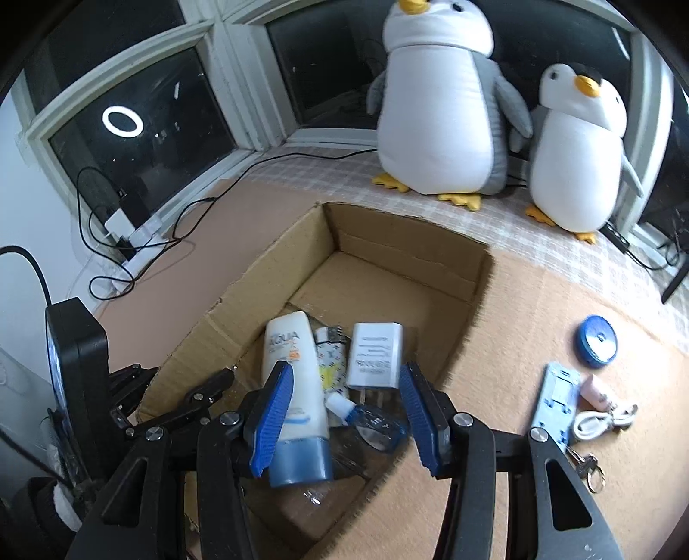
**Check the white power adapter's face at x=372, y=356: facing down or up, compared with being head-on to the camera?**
Up

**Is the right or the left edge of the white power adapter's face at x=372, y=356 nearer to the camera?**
The right edge

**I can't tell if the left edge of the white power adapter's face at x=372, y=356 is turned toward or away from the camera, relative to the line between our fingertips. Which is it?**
Away from the camera

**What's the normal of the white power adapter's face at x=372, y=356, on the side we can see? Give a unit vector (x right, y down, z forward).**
[-0.29, -0.57, -0.77]

